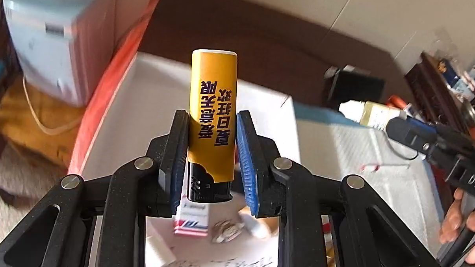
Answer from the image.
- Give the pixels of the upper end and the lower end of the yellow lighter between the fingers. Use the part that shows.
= x=216, y=49 and x=208, y=202
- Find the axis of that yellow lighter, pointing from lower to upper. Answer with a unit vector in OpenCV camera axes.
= [0.05, -0.99, -0.13]
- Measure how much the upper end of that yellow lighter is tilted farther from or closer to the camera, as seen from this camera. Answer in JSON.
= {"direction": "closer", "degrees": 7}
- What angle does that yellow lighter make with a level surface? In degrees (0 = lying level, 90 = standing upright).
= 37 degrees
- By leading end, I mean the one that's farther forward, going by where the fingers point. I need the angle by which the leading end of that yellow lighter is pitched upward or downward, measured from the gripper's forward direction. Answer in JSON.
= {"direction": "up", "degrees": 65}
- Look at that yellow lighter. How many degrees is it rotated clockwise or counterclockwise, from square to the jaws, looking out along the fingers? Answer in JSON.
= {"direction": "CW", "degrees": 3}
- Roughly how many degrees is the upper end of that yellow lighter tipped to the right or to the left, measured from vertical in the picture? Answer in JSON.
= {"direction": "right", "degrees": 3}
